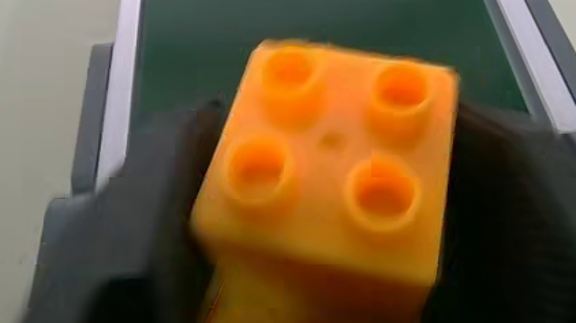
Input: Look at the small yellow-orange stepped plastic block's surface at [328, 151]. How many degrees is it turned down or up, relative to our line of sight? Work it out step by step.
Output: Normal (right, down, forward): [-0.08, -0.42, -0.90]
Result: up by 26 degrees
